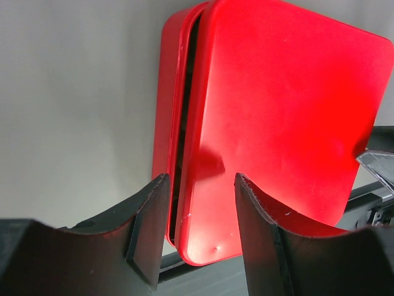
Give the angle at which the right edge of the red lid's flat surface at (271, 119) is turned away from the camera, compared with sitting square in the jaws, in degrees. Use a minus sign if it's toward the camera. 25
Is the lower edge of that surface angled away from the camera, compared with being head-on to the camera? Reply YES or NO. YES
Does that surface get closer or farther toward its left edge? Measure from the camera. closer
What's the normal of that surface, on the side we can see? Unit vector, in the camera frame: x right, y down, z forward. (0.40, 0.31, -0.86)
